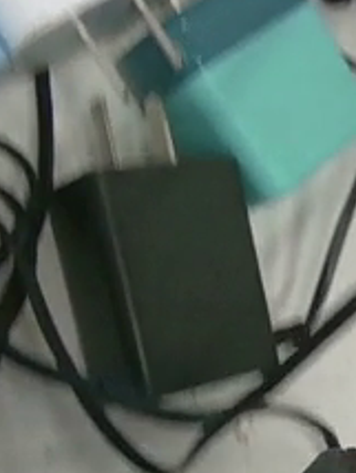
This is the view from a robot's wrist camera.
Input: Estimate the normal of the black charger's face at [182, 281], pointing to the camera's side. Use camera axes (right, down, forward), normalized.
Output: x=0.43, y=-0.14, z=-0.89
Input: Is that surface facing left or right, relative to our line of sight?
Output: right
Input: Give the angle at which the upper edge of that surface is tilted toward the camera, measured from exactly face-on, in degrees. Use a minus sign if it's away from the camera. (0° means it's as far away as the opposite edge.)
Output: -7
